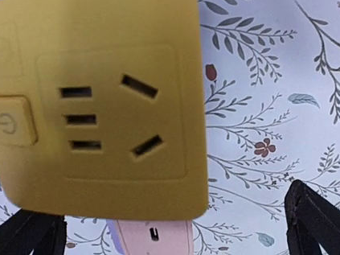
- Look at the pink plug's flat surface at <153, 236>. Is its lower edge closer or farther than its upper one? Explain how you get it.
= Normal (right, down, forward): (0.01, 0.48, -0.88)
Result: Farther.
